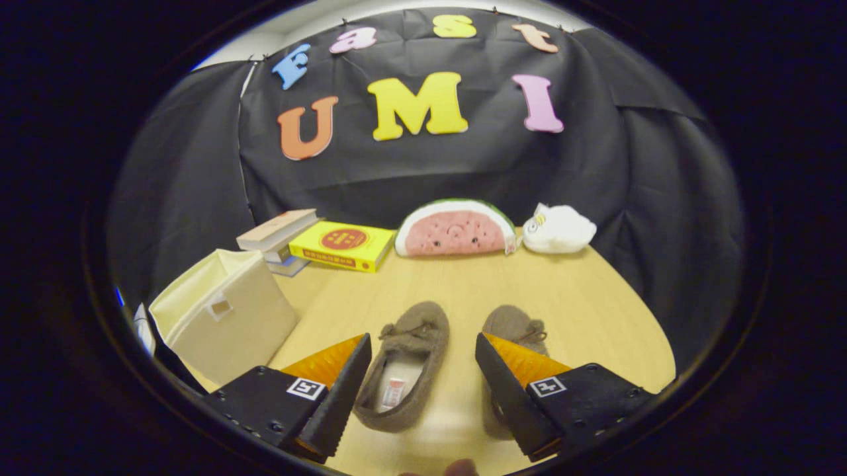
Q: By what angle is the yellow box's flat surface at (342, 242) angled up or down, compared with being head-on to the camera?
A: Up by 60°
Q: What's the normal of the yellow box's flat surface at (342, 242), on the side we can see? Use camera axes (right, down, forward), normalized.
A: x=0.04, y=-0.87, z=-0.49
